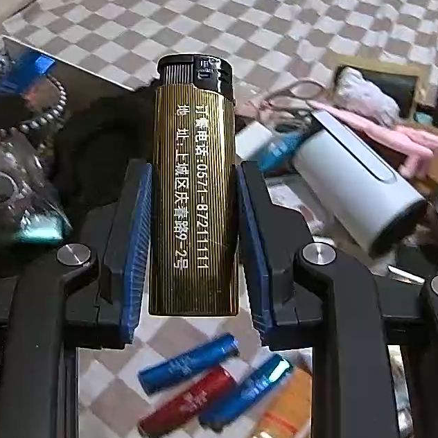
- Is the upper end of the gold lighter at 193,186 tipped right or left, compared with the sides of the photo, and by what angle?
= 1° right
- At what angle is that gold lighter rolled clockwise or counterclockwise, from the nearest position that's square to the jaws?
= 1° clockwise
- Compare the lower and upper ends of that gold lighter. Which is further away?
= upper
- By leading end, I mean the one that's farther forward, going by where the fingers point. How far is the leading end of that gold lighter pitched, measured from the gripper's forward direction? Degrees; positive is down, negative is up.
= -47
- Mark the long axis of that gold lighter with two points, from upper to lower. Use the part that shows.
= 195,54 and 192,317
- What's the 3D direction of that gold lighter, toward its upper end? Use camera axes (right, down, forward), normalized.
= x=-0.01, y=-0.99, z=0.13
